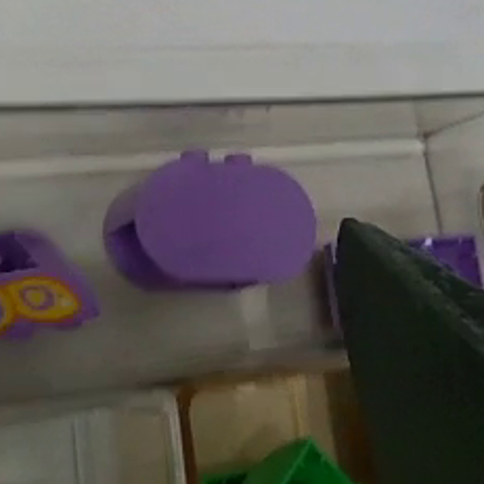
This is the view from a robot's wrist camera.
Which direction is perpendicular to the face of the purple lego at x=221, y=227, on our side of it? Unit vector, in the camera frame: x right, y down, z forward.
[0.41, -0.19, -0.89]
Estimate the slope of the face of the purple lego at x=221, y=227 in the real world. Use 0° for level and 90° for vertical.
4 degrees
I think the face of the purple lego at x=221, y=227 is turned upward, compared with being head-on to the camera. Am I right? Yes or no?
yes
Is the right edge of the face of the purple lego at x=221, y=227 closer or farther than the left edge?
farther
